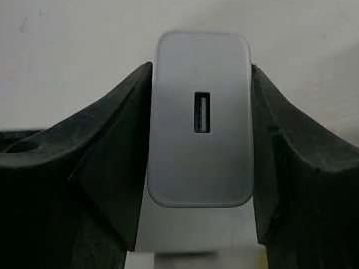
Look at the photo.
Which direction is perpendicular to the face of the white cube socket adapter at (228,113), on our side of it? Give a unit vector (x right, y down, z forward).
[0.00, -0.18, -0.98]

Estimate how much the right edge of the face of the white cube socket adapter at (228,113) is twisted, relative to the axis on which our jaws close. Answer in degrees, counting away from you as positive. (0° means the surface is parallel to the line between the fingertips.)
5

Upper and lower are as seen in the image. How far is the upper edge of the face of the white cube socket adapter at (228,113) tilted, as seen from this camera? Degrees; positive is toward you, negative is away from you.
-13

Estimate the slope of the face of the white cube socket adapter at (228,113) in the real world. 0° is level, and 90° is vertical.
44 deg

